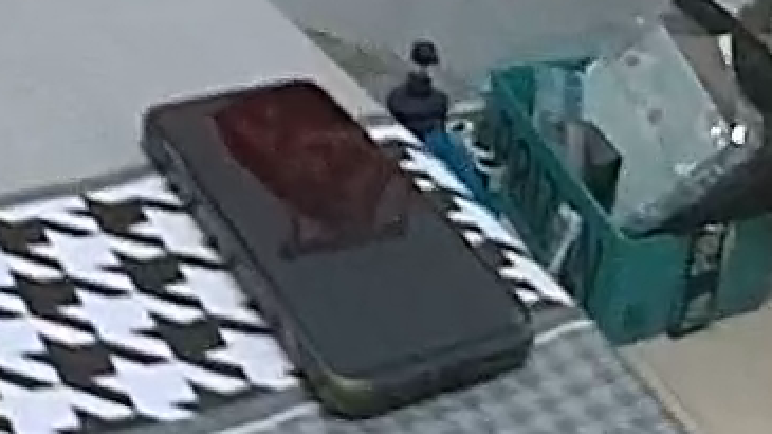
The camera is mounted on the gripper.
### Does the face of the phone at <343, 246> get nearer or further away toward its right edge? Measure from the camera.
Further away.

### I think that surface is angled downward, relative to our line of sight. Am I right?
No.

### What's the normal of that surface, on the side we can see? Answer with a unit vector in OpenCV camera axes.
x=0.13, y=-0.81, z=-0.57

